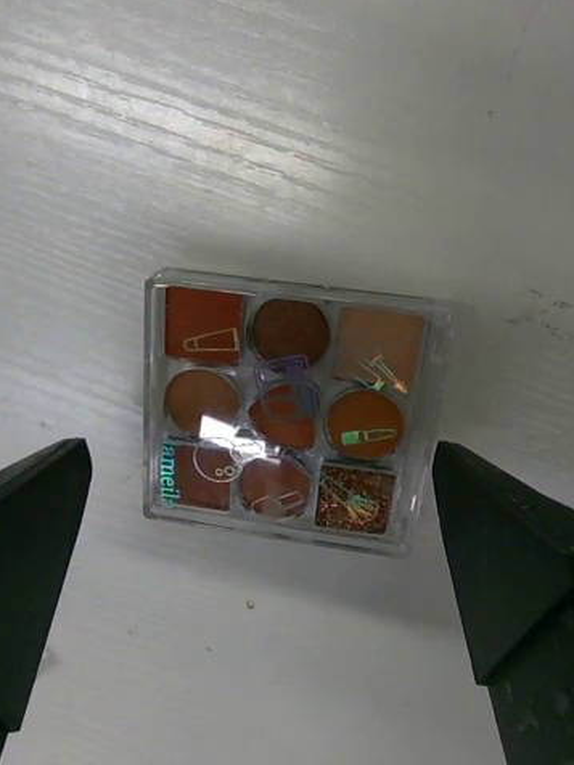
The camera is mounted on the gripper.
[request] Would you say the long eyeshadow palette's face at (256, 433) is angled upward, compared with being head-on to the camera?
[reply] Nope
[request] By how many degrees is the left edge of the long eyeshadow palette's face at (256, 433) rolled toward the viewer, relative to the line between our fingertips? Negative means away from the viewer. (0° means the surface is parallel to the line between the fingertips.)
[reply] -6
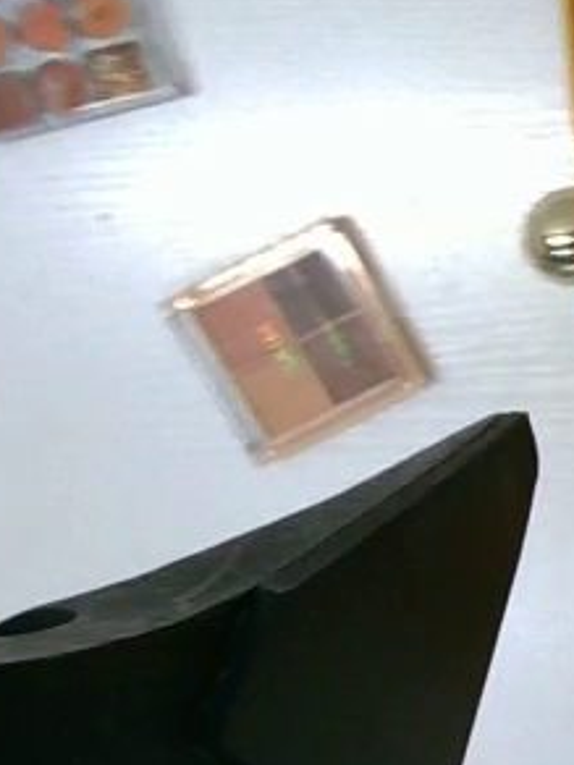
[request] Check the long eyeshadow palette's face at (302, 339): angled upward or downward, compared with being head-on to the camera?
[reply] Down
